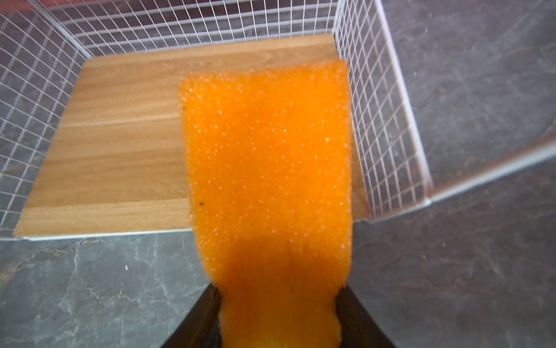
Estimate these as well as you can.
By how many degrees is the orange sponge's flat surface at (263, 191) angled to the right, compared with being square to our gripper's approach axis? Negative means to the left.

-2

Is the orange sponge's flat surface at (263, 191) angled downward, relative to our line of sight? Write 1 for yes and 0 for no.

1

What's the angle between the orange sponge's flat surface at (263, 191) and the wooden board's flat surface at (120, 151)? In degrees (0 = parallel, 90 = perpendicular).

26 degrees.

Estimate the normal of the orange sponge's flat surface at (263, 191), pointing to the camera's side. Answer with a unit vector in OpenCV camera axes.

[-0.01, 0.10, -0.99]

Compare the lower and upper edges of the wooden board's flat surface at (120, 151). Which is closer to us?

Lower.

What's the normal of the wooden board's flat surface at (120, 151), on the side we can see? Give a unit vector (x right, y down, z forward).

[-0.05, -0.34, -0.94]

